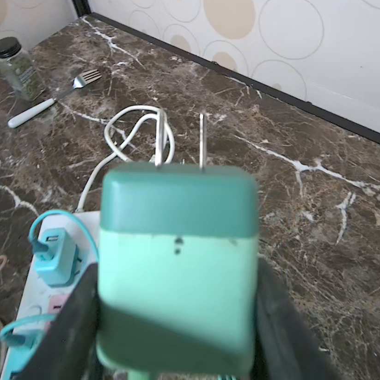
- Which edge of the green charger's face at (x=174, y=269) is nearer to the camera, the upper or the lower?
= The upper edge.
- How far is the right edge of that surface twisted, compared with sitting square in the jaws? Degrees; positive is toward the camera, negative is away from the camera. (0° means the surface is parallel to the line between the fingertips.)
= 2
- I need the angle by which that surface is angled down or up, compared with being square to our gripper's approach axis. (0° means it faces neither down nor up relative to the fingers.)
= 34° up.
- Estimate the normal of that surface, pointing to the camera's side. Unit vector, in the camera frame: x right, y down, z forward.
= (0.01, 0.15, -0.99)
